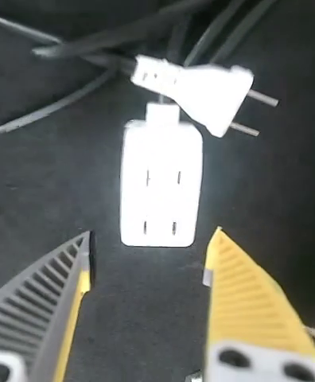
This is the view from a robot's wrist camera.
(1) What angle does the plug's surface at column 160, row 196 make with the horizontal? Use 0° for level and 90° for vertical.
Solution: 5°
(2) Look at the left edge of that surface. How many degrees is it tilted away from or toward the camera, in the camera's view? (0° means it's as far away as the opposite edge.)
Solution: 7° toward
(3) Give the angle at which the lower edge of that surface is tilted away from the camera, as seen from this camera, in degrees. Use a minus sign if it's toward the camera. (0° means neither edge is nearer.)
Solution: 24
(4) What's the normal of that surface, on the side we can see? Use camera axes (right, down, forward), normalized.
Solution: [0.11, 0.39, -0.91]
